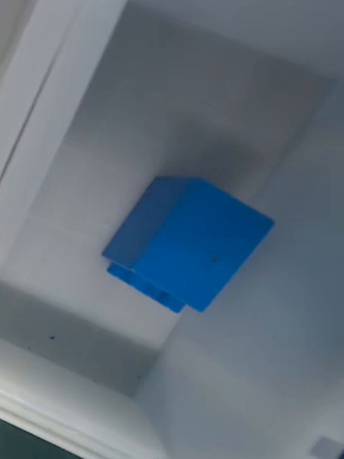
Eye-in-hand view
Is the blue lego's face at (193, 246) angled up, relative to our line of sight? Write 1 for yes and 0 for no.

0

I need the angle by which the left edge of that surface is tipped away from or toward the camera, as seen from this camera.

toward by 27 degrees

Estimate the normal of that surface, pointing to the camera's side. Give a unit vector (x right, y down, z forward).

(0.42, 0.10, -0.90)

